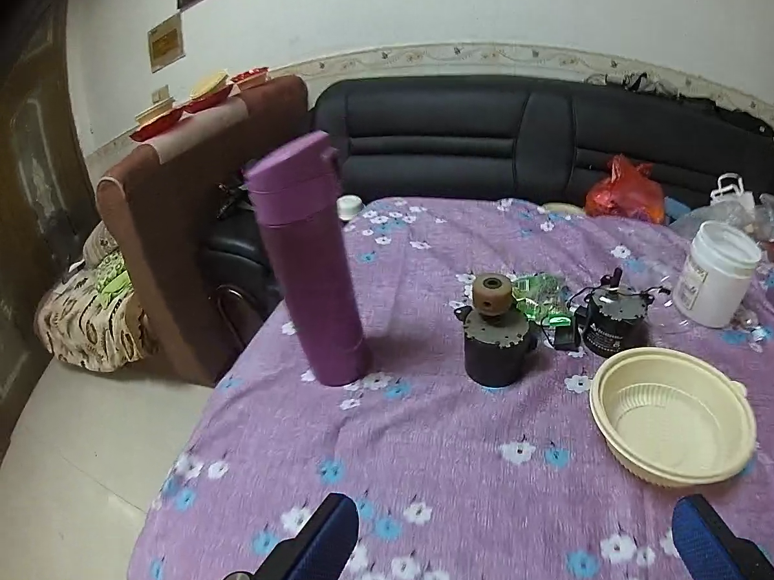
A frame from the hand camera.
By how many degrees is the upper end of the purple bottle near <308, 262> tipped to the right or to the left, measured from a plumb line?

2 deg to the right

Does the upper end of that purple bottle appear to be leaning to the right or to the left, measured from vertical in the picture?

To the left

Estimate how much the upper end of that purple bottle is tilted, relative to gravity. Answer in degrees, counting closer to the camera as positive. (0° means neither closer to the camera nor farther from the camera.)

1

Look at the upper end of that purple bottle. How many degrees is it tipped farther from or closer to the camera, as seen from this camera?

35 deg closer to the camera

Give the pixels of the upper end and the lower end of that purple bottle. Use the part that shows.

<283, 139> and <346, 384>

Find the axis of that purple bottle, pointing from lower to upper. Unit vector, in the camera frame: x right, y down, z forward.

[-0.13, -0.78, -0.61]

